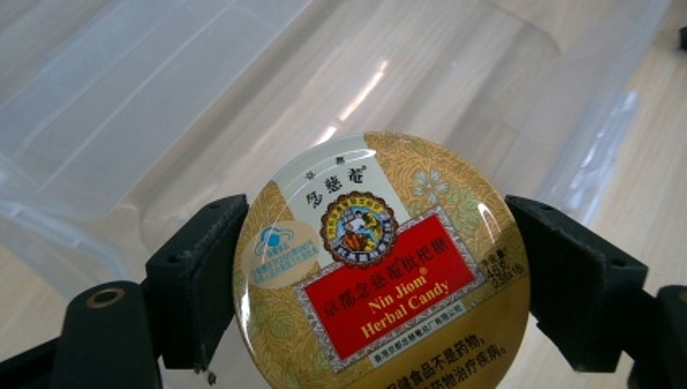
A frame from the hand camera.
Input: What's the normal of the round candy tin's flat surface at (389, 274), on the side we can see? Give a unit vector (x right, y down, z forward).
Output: x=0.04, y=-0.15, z=-0.99
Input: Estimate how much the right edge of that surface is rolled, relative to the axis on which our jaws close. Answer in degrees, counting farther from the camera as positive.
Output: 2
